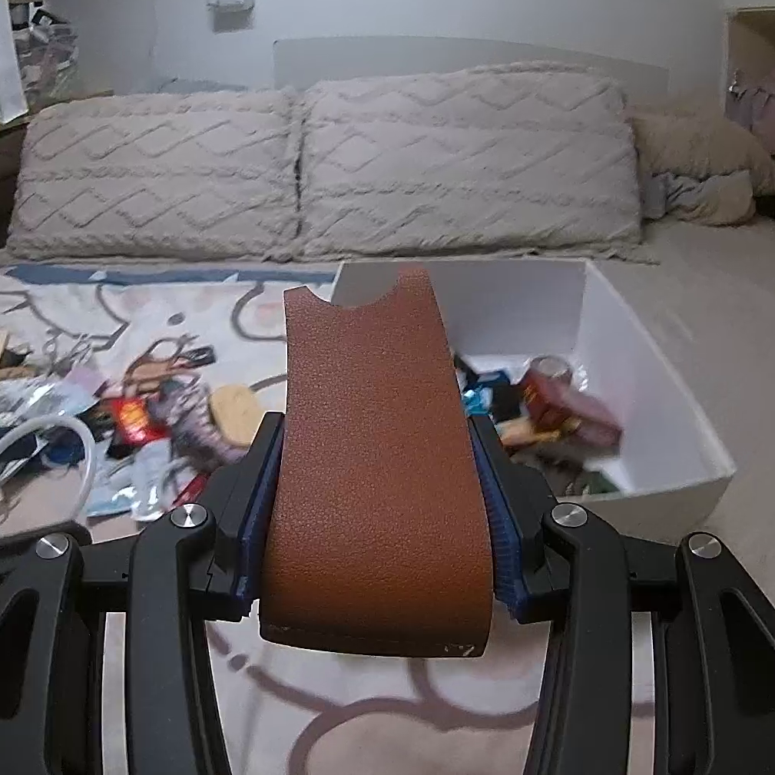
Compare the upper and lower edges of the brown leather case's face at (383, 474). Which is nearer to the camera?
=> the lower edge
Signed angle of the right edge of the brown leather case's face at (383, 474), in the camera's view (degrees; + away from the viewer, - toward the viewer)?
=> 1
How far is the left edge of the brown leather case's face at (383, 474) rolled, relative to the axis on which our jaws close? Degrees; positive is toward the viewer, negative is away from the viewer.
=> 0
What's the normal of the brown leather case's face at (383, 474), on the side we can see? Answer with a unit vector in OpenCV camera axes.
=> x=0.02, y=-0.68, z=-0.73
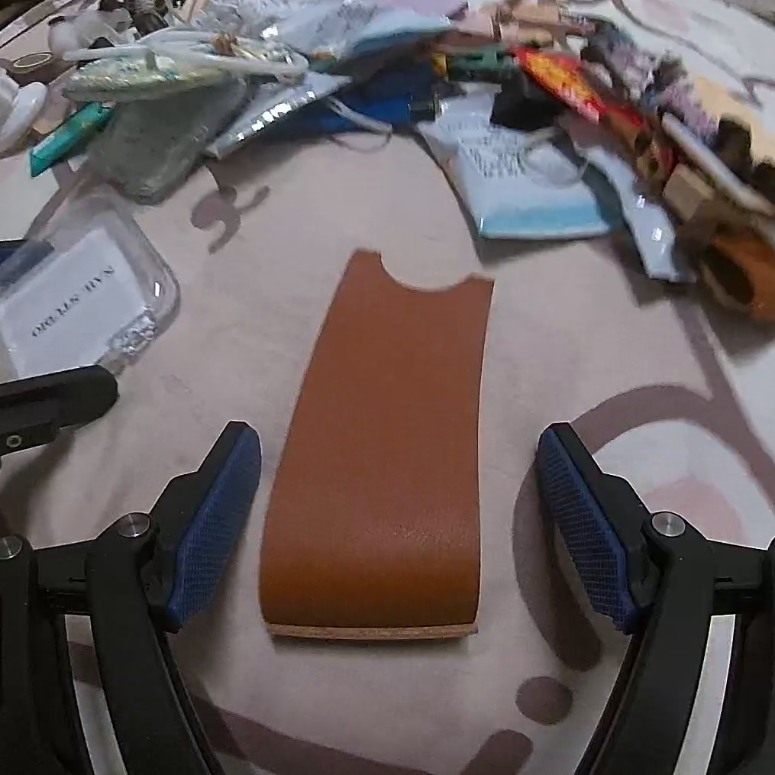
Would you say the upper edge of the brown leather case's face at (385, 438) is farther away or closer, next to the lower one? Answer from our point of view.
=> farther away
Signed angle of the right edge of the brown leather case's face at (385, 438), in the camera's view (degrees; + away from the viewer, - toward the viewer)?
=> -1
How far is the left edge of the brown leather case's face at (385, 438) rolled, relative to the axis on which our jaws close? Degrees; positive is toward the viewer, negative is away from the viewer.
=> 0
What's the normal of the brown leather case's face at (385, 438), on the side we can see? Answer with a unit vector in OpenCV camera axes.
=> x=-0.01, y=-0.57, z=-0.82
